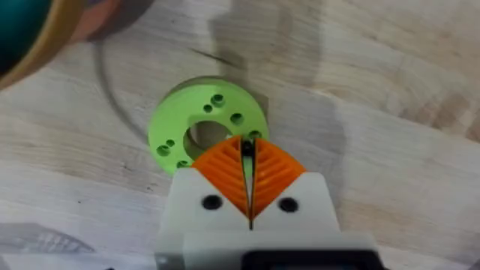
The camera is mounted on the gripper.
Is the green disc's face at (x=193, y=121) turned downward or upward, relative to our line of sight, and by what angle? down by 26 deg
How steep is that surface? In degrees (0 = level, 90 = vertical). 1 deg
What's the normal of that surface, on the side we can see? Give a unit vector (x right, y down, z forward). [0.04, 0.48, -0.88]
